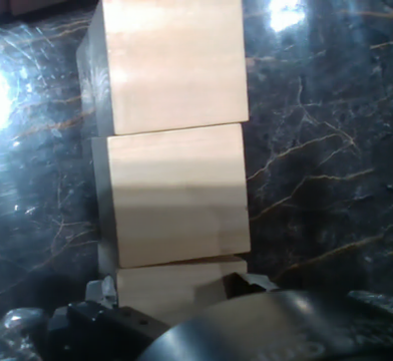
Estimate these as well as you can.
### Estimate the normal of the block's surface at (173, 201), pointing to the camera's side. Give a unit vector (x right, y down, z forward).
[0.35, 0.07, -0.94]

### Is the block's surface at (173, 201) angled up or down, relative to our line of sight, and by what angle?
7° down

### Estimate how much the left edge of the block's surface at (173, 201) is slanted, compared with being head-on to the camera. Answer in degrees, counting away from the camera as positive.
-18

